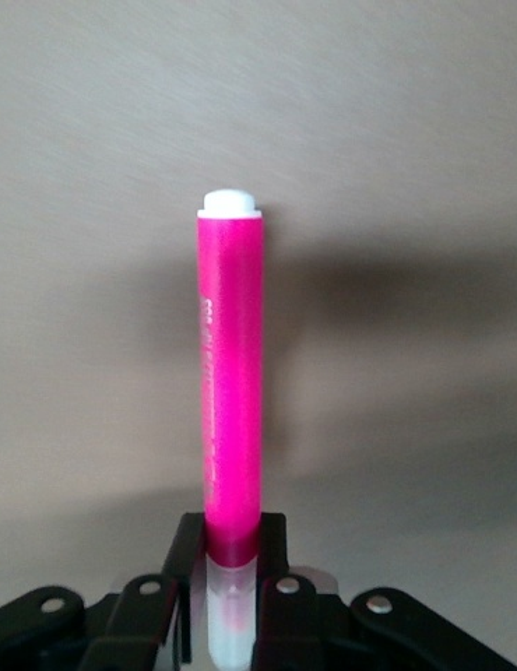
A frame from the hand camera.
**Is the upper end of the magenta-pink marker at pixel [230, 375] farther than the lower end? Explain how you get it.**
Ends: upper [229, 190]; lower [232, 566]
Axis, lower to upper (right, down, forward): x=0.01, y=-0.97, z=-0.25
Result: No.

